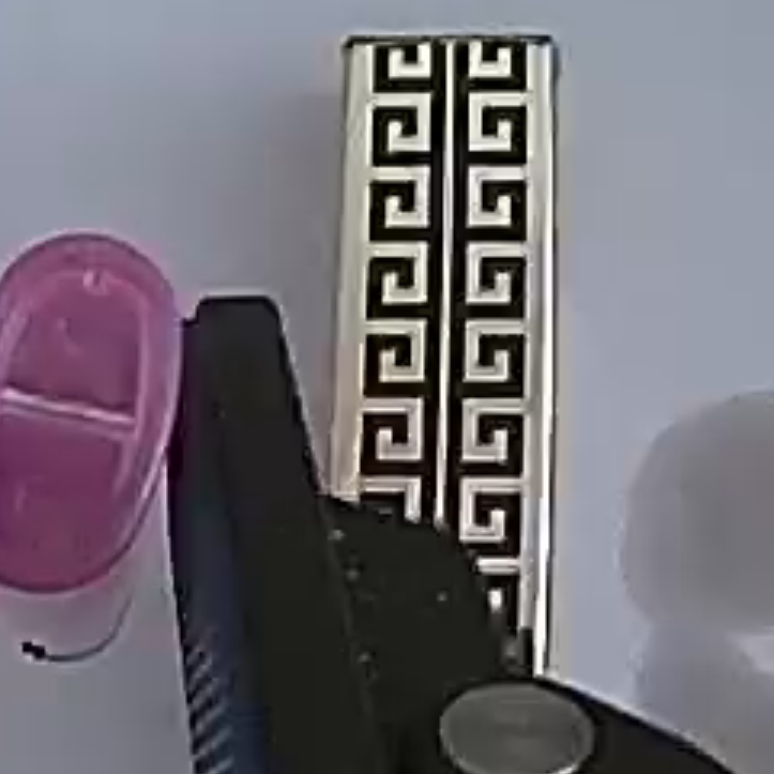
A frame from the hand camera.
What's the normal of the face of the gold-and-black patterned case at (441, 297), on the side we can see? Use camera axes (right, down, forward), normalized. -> [-0.05, -0.18, -0.98]
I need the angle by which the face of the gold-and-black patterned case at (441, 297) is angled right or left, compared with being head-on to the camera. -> 1 degree left
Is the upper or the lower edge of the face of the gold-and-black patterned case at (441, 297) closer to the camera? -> The lower edge
